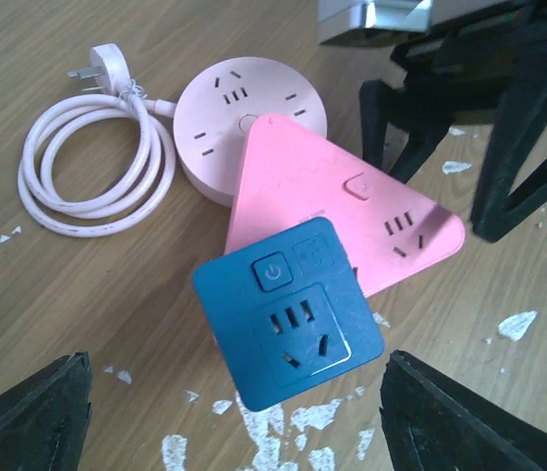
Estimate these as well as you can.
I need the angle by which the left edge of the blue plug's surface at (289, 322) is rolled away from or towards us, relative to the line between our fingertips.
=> 3° towards
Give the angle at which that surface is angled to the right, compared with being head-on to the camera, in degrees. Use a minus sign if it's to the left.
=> 11
